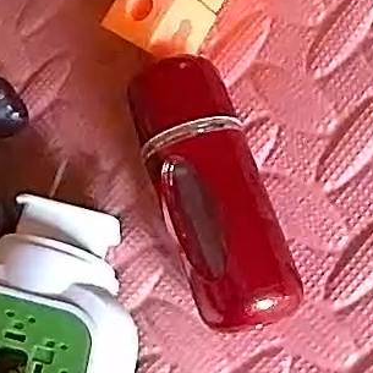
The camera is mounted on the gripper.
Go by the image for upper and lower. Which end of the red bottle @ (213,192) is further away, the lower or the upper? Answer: Upper.
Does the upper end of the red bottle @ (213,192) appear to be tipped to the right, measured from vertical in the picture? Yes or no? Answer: No.
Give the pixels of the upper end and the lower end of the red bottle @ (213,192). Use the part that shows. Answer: (167,58) and (262,324)
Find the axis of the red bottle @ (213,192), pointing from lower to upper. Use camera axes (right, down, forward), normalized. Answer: (-0.29, -0.93, 0.22)
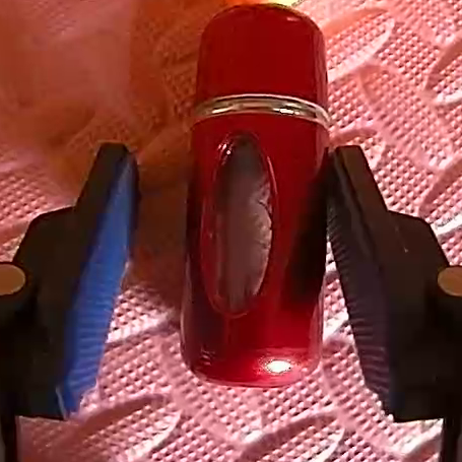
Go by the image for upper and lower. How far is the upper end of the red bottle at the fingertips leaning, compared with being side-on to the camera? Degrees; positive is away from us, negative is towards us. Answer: 7
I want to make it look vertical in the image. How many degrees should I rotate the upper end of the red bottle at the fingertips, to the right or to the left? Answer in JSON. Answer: {"turn": "left", "degrees": 2}
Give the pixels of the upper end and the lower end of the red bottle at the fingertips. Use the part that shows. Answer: (263,5) and (250,386)
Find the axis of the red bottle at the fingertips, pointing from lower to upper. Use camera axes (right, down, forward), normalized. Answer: (0.04, -1.00, 0.05)
